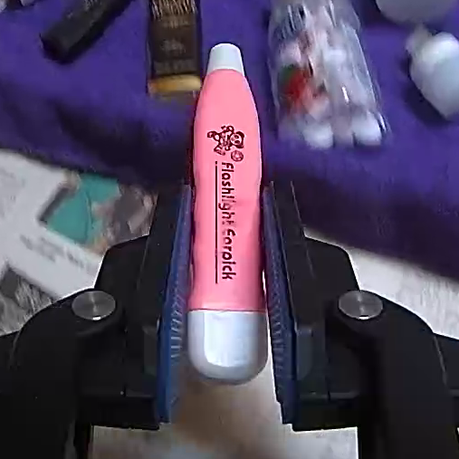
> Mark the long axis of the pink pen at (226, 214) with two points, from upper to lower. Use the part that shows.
(226, 43) and (225, 383)
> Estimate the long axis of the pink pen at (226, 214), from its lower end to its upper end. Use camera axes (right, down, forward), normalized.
(0.00, -0.96, 0.26)
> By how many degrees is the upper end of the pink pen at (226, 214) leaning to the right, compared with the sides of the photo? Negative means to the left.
0
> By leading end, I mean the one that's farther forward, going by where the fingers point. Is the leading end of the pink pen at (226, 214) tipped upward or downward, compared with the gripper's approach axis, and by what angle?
42° up
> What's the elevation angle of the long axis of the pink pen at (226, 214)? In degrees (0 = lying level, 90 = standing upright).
6°
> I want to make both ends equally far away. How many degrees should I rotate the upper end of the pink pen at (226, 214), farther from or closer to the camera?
Turn it 18° closer to the camera
